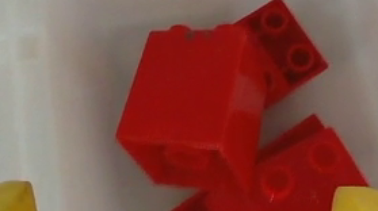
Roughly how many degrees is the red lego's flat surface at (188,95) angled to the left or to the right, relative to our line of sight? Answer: To the left by 17 deg
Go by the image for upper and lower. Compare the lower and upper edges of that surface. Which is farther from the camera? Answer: The upper edge
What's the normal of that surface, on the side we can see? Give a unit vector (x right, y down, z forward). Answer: x=-0.24, y=-0.56, z=-0.79
